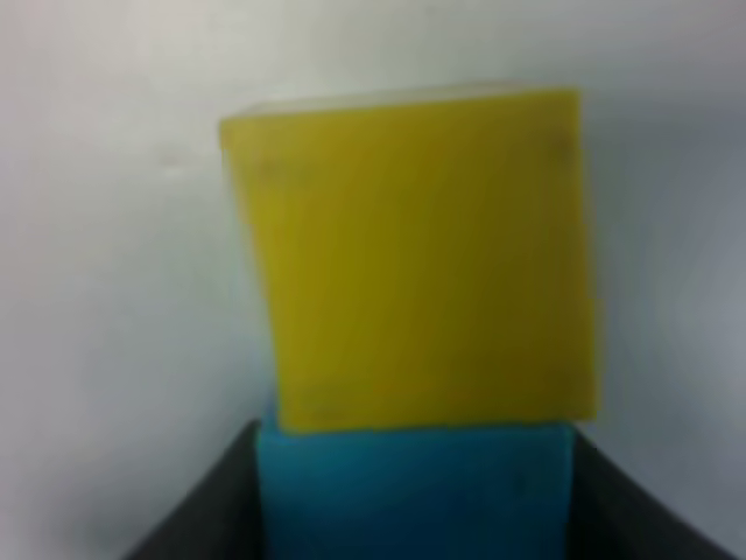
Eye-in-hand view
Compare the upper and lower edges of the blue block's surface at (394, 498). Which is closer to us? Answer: Upper
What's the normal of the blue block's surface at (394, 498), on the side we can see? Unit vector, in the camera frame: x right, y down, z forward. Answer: x=-0.03, y=0.21, z=-0.98
